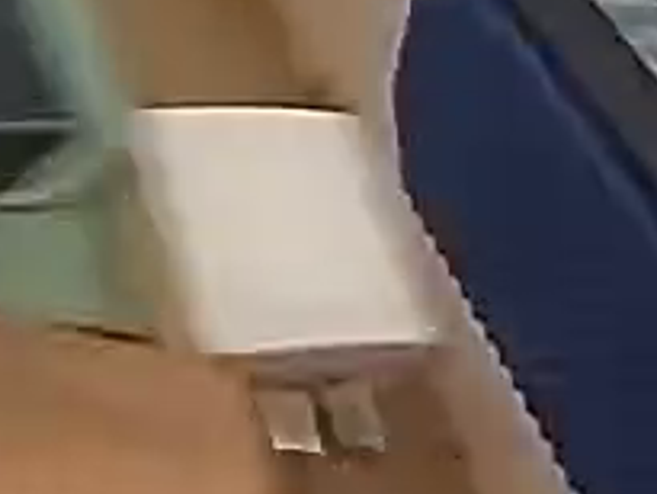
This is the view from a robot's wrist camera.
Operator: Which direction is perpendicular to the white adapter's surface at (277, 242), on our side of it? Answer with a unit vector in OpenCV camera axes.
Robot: x=0.51, y=-0.53, z=-0.68
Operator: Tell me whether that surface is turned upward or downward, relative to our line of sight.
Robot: Upward
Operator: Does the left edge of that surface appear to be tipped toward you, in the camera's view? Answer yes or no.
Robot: Yes
